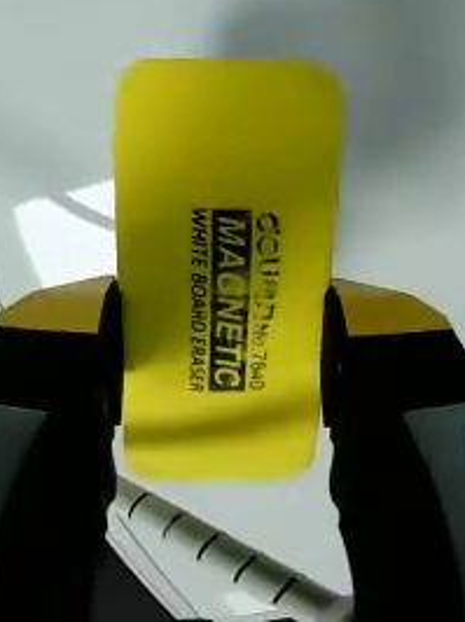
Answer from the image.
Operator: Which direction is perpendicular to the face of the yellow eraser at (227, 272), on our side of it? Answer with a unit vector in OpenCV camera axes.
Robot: (0.05, 0.39, -0.92)
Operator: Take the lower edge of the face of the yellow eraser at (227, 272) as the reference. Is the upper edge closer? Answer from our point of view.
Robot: Yep
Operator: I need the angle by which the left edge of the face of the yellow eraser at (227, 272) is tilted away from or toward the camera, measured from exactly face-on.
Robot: 2 degrees toward the camera
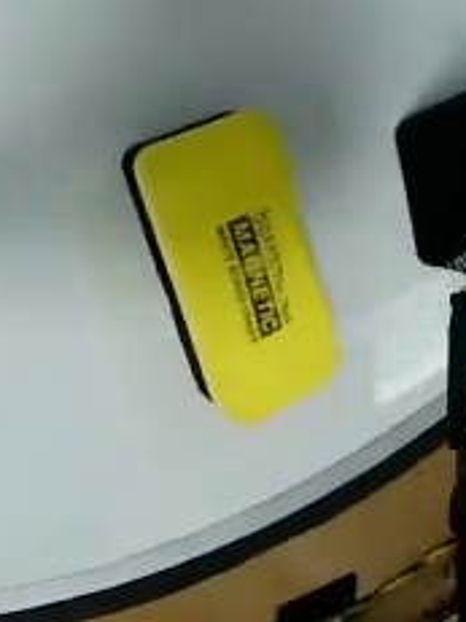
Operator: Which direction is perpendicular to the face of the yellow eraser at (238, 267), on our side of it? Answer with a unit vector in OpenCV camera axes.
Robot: (0.39, 0.29, -0.87)
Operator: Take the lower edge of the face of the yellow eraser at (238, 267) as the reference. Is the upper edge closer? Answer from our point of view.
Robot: Yep
